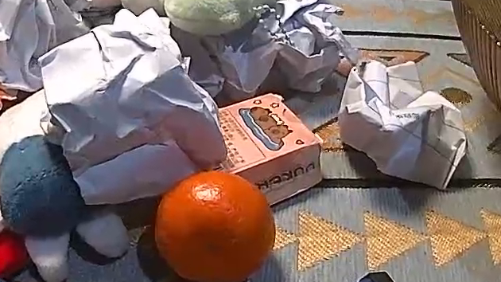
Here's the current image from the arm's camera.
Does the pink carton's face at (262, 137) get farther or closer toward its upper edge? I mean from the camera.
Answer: farther
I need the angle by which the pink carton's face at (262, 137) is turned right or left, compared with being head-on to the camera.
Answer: left by 1 degree
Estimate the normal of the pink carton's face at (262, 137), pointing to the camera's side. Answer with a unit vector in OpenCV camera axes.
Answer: [-0.02, -0.76, -0.65]
